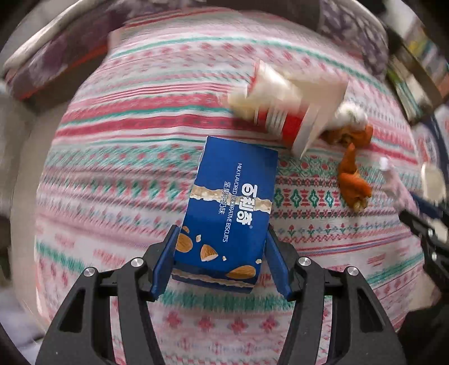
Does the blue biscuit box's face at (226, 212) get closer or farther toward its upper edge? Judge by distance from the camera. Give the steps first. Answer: Normal (right, down, forward): [0.05, -0.31, -0.95]
Result: farther
